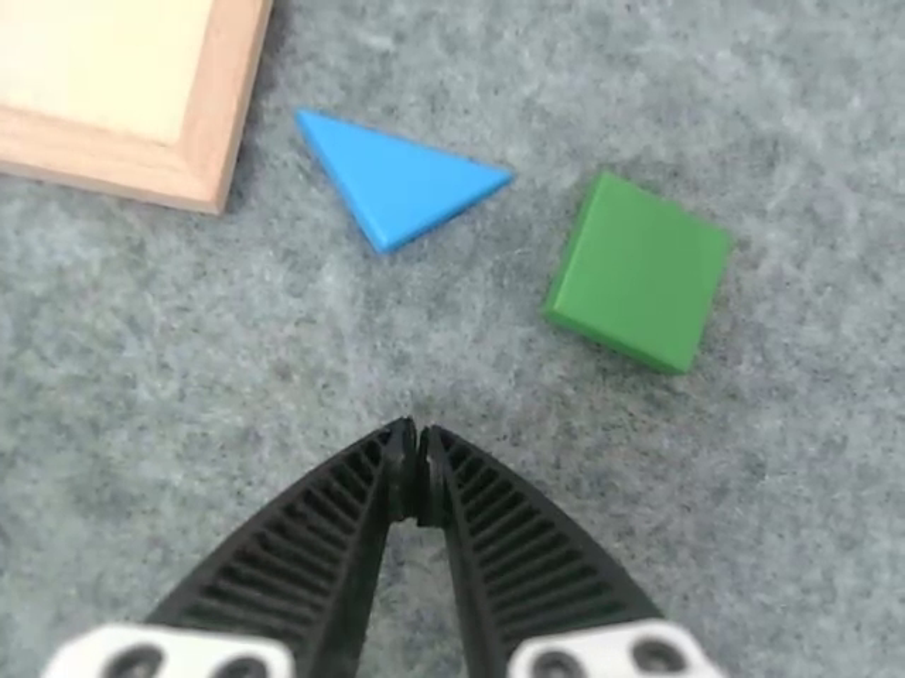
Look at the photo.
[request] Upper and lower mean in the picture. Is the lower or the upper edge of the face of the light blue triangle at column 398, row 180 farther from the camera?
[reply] the upper edge
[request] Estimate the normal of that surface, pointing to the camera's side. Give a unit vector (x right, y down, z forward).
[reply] (0.21, -0.13, -0.97)
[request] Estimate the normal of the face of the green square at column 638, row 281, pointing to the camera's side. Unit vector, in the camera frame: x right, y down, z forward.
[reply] (0.18, -0.11, -0.98)
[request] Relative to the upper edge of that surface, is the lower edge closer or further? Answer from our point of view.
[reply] closer
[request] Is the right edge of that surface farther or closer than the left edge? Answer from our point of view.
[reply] farther
